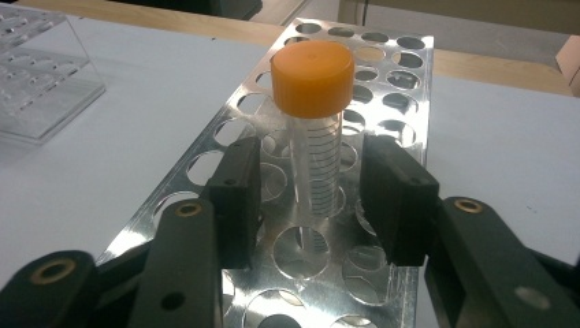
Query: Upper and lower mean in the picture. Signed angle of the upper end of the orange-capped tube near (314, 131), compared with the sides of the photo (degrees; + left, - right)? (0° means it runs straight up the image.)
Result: 1
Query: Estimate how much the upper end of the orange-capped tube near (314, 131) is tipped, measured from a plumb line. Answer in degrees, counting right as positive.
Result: -5
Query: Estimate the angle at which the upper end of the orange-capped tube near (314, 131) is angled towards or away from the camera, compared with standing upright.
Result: towards by 2 deg
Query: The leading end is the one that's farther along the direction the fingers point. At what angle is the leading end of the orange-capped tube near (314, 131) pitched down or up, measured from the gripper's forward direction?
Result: down by 58 deg
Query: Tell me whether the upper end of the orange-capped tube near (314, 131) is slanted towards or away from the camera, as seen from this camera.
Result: towards
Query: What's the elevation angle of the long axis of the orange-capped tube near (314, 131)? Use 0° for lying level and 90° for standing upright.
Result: 85 deg
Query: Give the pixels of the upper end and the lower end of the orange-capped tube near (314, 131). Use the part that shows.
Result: (312, 41) and (316, 216)
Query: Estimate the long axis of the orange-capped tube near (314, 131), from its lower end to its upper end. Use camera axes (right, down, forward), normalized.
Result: (-0.08, -0.64, -0.76)
